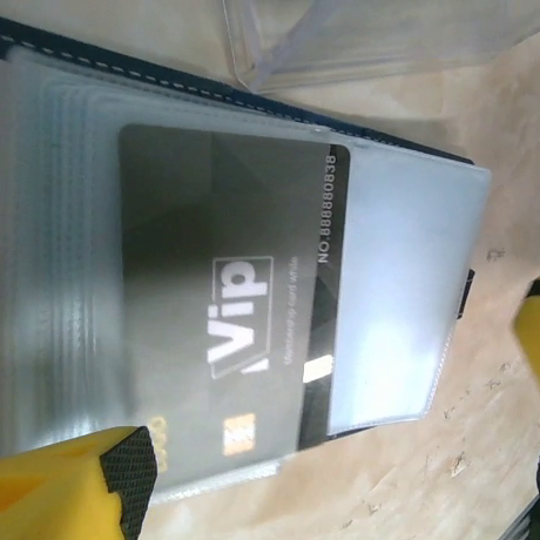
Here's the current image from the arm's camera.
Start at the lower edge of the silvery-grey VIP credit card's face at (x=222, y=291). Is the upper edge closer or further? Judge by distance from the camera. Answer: closer
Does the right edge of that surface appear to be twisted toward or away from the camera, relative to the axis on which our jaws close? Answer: away
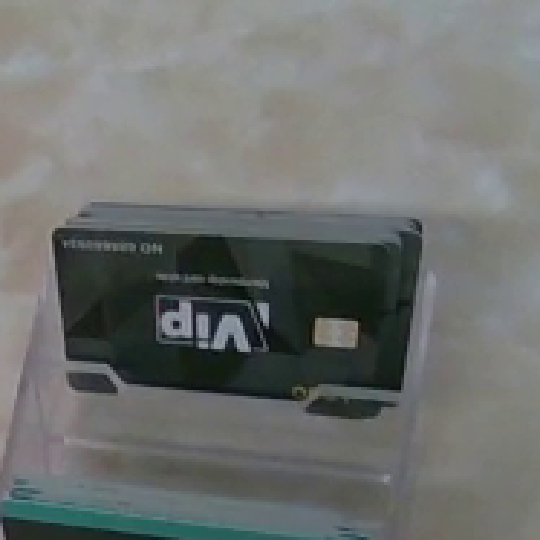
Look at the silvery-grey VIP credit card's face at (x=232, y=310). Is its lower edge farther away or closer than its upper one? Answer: farther away
